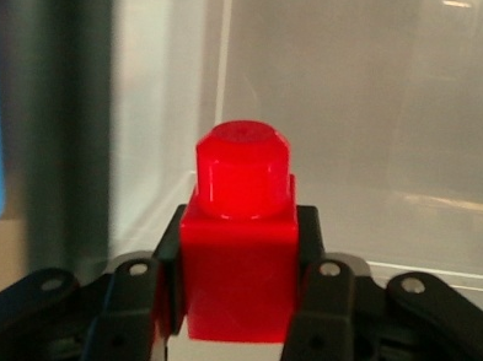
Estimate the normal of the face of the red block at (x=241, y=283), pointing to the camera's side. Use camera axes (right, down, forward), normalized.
x=-0.11, y=0.37, z=-0.92
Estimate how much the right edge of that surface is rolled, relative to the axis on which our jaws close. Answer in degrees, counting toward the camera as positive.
3
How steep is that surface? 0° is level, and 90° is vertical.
5 deg
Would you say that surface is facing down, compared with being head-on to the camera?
yes
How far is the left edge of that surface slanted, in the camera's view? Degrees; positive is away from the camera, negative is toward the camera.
7
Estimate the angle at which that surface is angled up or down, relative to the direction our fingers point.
4 deg down
